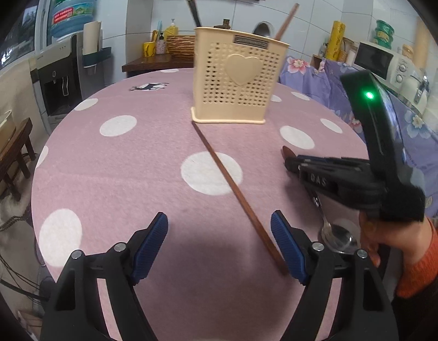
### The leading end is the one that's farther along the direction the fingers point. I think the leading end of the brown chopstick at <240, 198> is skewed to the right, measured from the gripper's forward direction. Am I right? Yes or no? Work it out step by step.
Ends: upper <192, 121>; lower <287, 274>
Axis, lower to upper (right, down, forward): x=-0.42, y=-0.69, z=0.59
Fingers: x=-0.01, y=-0.27, z=0.96
Result: No

